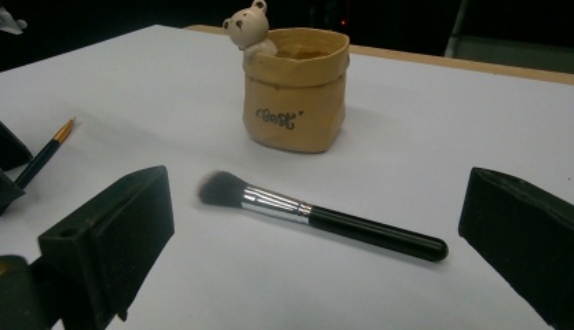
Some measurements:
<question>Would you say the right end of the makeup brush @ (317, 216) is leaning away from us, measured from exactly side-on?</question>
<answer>No.</answer>
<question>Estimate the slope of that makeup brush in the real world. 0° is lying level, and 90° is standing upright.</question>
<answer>0°.</answer>
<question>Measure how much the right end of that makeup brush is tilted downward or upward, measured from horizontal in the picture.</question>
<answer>Downward by 16°.</answer>
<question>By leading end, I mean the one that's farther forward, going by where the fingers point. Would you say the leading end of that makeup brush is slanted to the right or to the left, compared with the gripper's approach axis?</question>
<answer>To the left.</answer>
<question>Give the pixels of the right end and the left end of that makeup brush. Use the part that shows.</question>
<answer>(447, 254) and (199, 182)</answer>
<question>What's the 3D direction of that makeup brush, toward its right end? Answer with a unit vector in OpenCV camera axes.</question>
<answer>[0.91, 0.21, -0.35]</answer>
